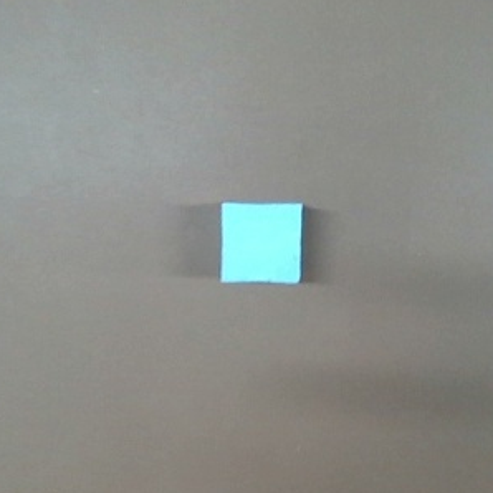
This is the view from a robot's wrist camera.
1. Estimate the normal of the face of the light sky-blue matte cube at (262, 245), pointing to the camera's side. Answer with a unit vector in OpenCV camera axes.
(-0.05, 0.00, -1.00)
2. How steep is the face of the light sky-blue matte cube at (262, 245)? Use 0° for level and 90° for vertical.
3 degrees
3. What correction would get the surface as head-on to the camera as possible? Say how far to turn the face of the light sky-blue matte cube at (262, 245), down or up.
0 degrees
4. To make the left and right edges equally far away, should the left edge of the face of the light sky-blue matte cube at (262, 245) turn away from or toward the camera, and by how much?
turn it toward the camera by 1 degree
